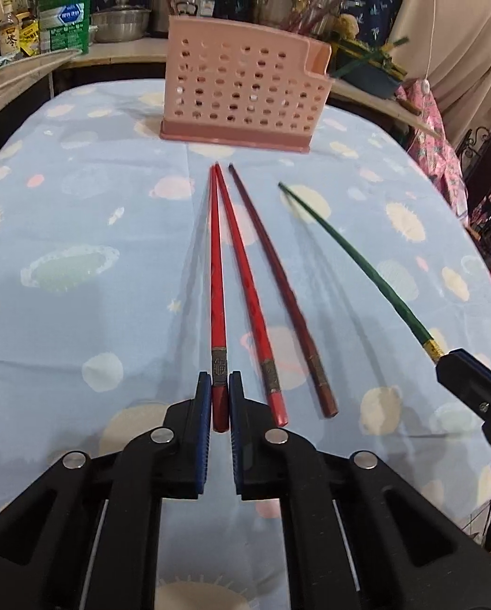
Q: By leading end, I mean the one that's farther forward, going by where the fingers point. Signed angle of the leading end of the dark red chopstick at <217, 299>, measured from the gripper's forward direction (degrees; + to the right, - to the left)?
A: -2
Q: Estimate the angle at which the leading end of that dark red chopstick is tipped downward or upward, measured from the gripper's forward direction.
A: up by 32 degrees
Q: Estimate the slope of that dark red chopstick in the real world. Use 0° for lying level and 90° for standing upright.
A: 13 degrees
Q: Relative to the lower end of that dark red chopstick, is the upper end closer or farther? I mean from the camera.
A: farther
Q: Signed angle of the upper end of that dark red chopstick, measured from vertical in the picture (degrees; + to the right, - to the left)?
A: -2
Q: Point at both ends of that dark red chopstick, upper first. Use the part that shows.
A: <212, 166> and <222, 432>
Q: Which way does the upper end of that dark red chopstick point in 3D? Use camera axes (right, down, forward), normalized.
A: x=-0.09, y=-0.73, z=0.67
